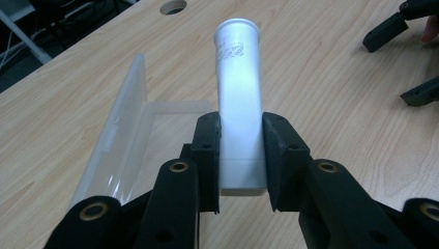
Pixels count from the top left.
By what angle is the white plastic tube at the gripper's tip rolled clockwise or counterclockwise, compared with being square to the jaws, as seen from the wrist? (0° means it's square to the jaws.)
2° CCW.
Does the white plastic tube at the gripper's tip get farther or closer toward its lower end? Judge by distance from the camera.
Closer.
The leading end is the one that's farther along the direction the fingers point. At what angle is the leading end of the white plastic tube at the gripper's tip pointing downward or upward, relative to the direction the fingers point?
53° up.
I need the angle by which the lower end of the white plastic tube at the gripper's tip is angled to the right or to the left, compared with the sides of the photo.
4° right.
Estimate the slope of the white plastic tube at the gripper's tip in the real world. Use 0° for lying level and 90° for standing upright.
14°.
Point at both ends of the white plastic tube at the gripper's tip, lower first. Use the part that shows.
(245,195) and (233,19)
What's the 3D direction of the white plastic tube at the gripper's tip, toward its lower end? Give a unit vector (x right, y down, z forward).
[0.03, 0.94, -0.33]
